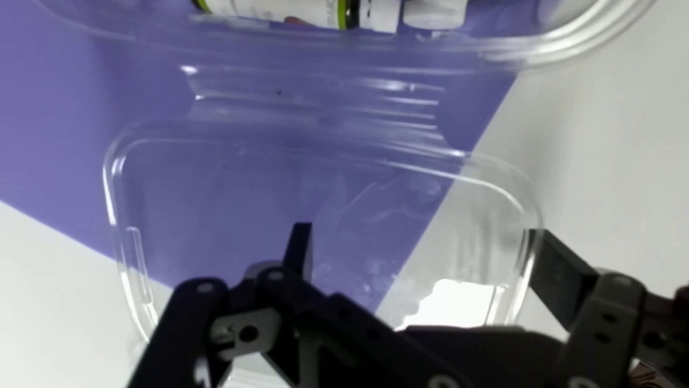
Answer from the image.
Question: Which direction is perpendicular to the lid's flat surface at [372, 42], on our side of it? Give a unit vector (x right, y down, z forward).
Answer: (-0.12, 0.21, -0.97)

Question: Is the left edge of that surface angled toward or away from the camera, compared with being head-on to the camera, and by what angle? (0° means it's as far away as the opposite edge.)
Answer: away from the camera by 3 degrees

